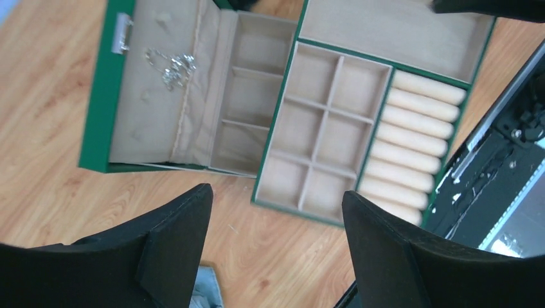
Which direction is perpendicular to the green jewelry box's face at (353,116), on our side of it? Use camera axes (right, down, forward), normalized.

[-0.12, 0.05, -0.99]

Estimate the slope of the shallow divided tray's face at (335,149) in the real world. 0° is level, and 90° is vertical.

7 deg

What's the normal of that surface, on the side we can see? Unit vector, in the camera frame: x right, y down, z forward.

[-0.11, 0.05, -0.99]

